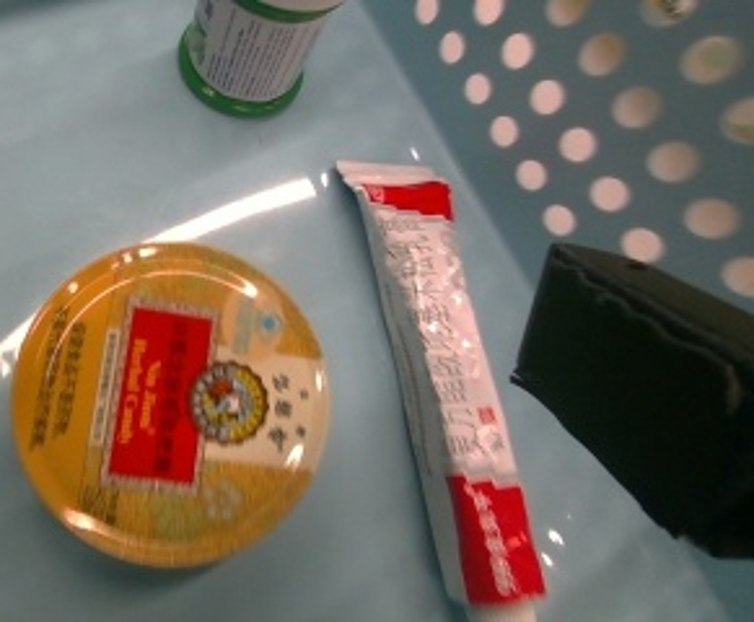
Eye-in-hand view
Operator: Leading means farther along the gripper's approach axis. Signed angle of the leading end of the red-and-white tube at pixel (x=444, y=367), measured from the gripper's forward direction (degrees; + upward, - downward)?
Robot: 55
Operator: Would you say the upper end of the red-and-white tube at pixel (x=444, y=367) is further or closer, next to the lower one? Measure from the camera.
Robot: further
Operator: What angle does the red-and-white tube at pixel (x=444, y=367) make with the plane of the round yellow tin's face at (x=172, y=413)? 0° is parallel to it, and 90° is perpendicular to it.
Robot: 6 degrees
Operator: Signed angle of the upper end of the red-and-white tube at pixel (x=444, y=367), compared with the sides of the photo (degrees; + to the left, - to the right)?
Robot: 14
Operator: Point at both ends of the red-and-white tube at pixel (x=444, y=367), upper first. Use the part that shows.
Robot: (x=389, y=145) and (x=505, y=621)
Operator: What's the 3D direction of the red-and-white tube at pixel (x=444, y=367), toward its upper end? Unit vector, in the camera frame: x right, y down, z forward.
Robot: (-0.20, -0.95, 0.26)
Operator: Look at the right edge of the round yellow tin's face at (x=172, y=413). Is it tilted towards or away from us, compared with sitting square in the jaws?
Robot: away
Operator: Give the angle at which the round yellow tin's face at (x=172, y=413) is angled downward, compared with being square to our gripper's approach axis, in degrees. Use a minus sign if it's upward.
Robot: -30
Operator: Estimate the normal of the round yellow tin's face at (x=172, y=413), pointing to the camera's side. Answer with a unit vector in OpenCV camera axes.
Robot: (0.43, -0.21, -0.87)
